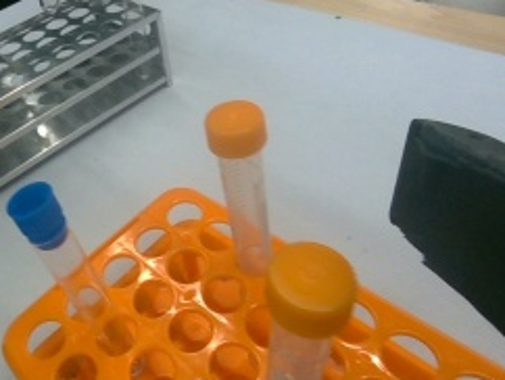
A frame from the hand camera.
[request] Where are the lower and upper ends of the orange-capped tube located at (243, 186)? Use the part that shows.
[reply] (257, 275) and (229, 102)
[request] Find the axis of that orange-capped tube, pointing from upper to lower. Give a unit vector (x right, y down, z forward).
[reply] (0.09, 0.67, 0.73)
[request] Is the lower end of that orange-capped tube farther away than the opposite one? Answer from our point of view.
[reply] yes
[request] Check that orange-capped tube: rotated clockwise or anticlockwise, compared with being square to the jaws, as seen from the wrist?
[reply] anticlockwise
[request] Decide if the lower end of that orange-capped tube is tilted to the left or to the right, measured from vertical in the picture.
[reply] right
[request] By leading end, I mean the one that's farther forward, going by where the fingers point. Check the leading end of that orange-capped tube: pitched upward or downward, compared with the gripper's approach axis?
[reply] down
